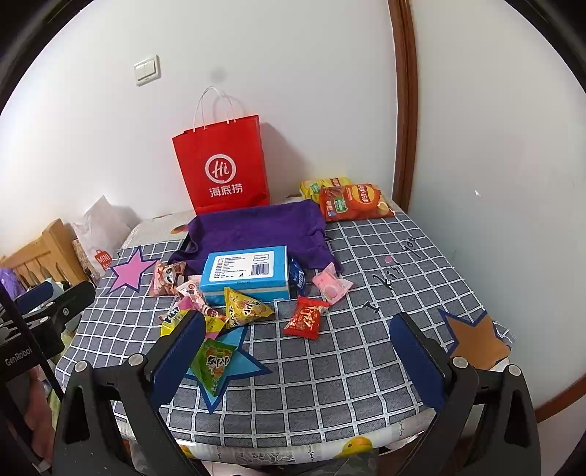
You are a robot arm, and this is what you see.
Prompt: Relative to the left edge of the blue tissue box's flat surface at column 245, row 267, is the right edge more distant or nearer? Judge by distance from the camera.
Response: nearer

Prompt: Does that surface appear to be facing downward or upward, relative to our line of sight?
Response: up

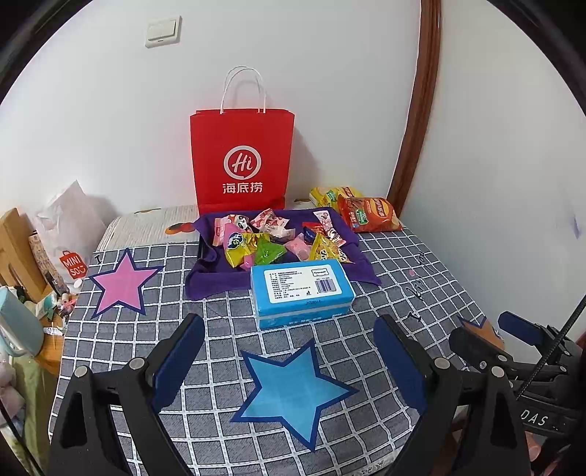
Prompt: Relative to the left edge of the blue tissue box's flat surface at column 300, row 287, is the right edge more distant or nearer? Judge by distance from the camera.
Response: more distant

